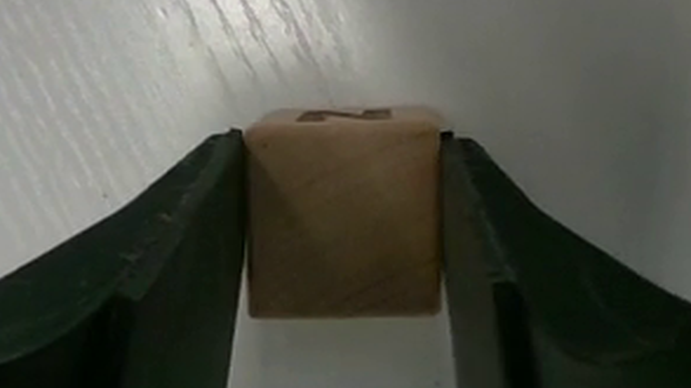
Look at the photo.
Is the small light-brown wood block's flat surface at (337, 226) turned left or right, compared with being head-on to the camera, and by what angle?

left by 3°

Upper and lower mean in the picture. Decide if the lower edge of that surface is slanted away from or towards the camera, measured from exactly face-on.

away from the camera

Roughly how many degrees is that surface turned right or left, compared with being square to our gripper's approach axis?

0°

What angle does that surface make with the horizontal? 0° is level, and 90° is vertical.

5°

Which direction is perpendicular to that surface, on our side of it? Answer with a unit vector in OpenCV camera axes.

[-0.04, 0.27, -0.96]

